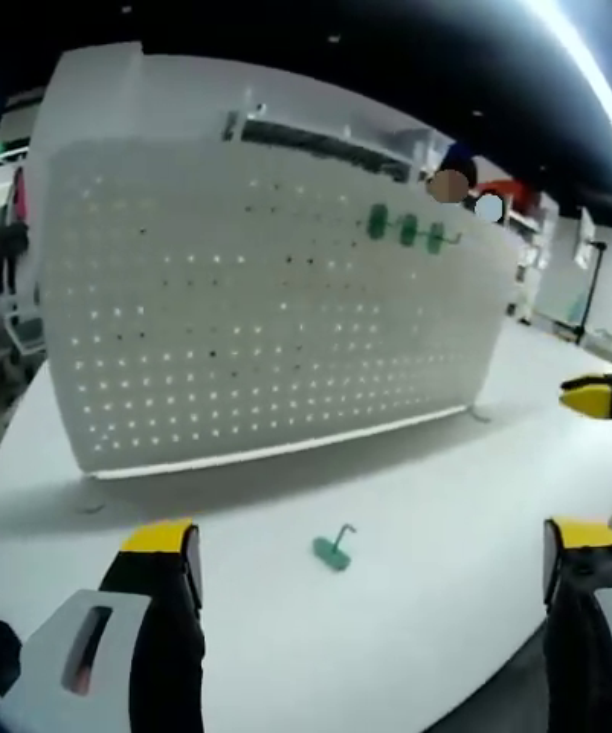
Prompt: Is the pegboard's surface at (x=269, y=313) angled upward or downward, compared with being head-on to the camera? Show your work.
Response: Normal (right, down, forward): [0.41, 0.42, -0.81]
Result: down

